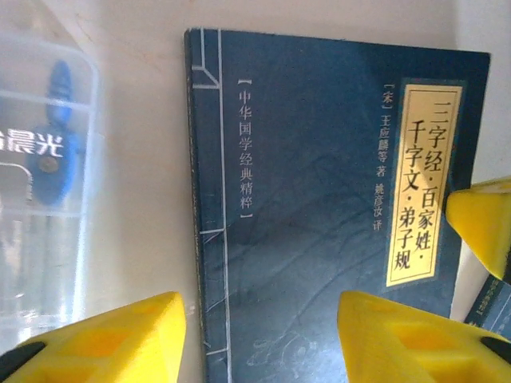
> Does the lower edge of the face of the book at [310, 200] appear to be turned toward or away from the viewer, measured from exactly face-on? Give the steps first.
Normal (right, down, forward): x=0.33, y=0.23, z=-0.92
Result: away
